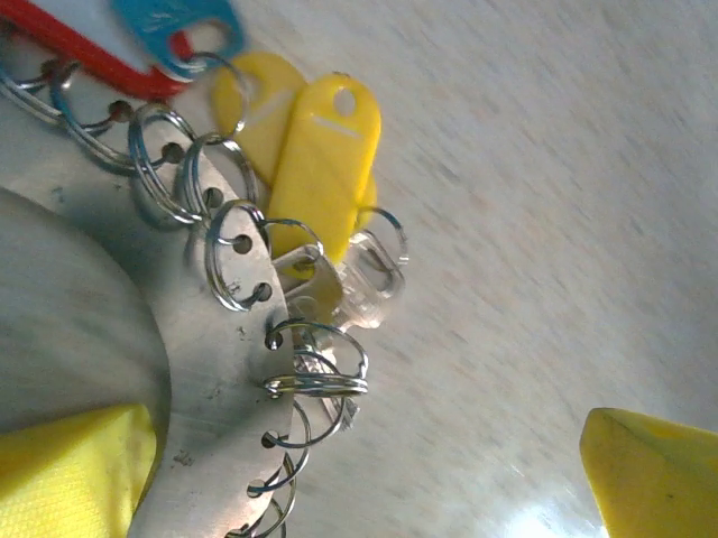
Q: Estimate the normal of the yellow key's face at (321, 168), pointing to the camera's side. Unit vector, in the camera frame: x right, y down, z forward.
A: (0.37, 0.12, -0.92)
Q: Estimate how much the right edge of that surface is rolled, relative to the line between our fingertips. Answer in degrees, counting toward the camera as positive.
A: -23
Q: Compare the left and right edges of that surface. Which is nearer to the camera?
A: Left.
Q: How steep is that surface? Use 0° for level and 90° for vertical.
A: 9°.
